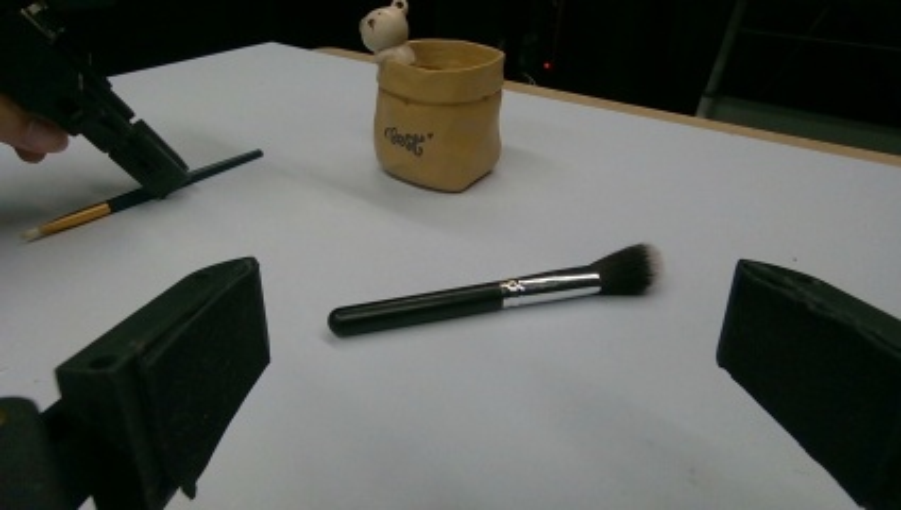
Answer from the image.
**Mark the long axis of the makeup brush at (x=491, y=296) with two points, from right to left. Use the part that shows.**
(x=661, y=267) and (x=328, y=324)

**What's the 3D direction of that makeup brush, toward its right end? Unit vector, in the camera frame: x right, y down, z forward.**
(0.98, -0.15, 0.16)

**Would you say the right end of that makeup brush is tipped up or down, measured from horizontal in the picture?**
up

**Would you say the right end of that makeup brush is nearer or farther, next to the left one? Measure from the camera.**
farther

